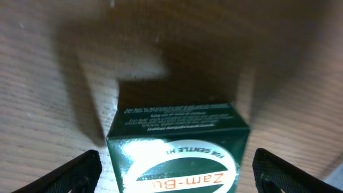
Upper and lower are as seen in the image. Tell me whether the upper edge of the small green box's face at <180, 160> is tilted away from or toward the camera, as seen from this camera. Toward
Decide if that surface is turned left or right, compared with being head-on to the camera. Right
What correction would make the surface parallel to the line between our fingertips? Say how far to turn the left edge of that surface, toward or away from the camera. Turn it away from the camera by 6°
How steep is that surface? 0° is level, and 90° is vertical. 4°
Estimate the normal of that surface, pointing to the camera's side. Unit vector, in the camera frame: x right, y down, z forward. [0.09, 0.38, -0.92]
